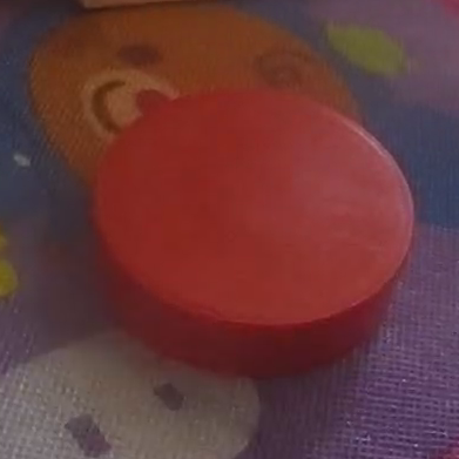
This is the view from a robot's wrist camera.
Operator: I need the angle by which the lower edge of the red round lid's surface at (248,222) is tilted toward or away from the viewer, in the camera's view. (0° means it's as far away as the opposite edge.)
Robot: Toward by 41 deg.
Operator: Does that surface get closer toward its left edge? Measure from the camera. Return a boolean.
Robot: True
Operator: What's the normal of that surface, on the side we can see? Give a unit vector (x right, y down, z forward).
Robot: [0.12, -0.65, -0.76]
